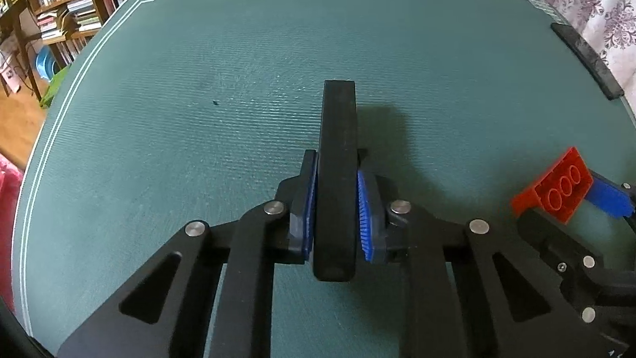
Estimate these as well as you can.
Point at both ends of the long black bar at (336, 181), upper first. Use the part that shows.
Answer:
(339, 80) and (332, 281)
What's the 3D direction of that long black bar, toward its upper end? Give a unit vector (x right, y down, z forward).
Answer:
[0.07, -0.93, 0.36]
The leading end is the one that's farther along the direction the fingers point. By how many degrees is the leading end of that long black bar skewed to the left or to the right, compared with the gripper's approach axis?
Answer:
Right by 3 degrees.
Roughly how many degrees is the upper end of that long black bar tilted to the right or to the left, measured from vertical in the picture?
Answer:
Right by 2 degrees.
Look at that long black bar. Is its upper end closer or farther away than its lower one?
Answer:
Farther away.
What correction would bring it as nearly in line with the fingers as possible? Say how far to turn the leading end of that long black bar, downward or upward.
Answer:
Turn it down by 34 degrees.
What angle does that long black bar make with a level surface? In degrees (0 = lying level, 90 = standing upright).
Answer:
1 degree.
